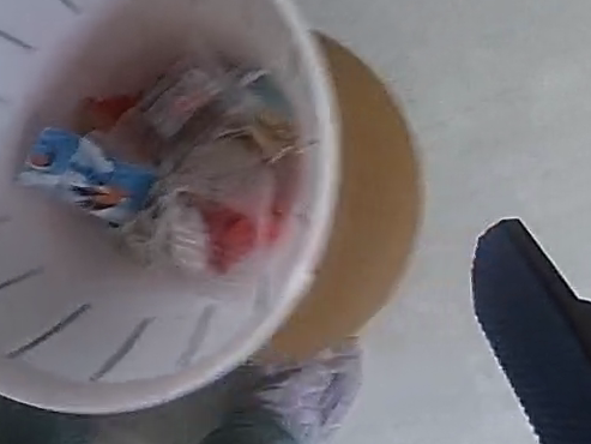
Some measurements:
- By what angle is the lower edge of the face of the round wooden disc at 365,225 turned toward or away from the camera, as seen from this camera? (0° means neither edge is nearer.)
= Away from the camera by 2°
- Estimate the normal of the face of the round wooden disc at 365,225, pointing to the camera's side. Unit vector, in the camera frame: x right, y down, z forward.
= x=-0.12, y=0.03, z=-0.99
